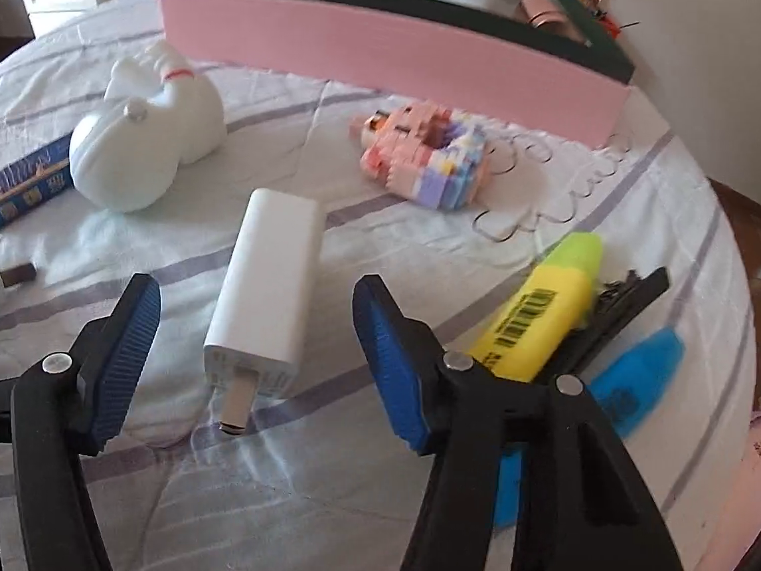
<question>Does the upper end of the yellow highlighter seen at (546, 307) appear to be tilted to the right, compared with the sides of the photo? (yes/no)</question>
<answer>Yes.</answer>
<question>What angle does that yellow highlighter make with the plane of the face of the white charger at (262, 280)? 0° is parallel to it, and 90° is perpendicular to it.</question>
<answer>2°.</answer>
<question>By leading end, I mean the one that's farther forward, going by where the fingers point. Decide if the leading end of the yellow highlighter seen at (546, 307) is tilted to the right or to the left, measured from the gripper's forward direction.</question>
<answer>To the right.</answer>
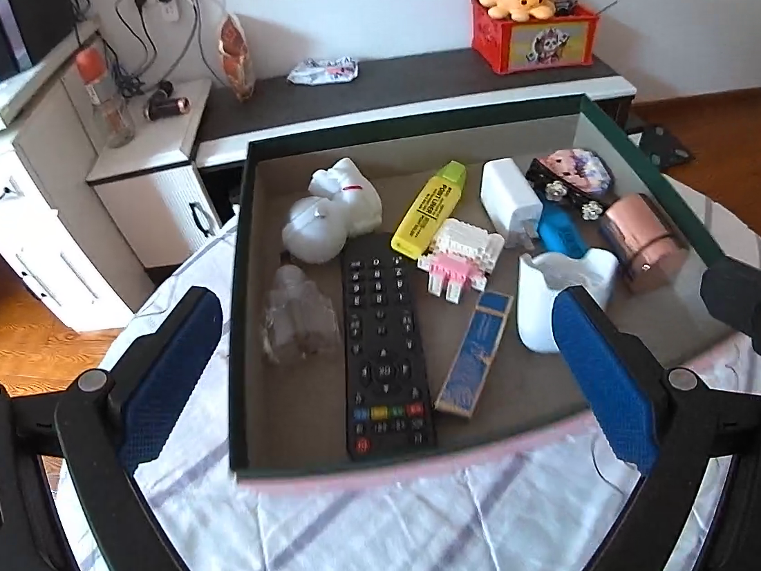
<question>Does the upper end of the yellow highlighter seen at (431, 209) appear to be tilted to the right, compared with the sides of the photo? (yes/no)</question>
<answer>Yes.</answer>
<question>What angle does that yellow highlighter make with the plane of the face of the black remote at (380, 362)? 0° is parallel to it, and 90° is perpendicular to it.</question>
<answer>9°.</answer>
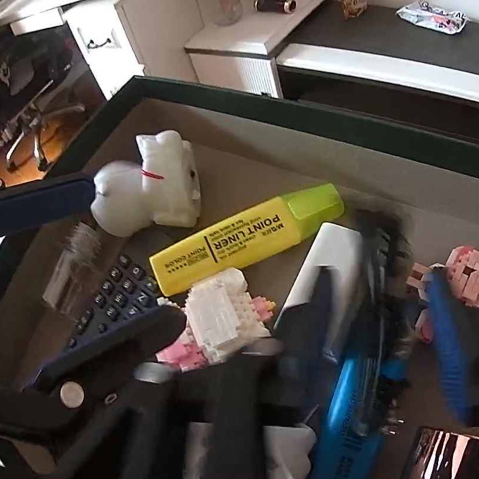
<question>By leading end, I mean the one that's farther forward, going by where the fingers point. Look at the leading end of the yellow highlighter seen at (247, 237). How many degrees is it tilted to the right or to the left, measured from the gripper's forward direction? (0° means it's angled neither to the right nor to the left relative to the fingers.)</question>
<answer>To the right by 58°.</answer>
